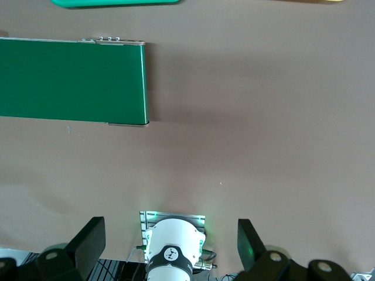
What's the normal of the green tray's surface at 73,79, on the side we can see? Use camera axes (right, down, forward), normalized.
(-0.06, 0.49, -0.87)

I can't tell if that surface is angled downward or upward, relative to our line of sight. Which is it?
Downward.

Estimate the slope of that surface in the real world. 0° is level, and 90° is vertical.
1°.

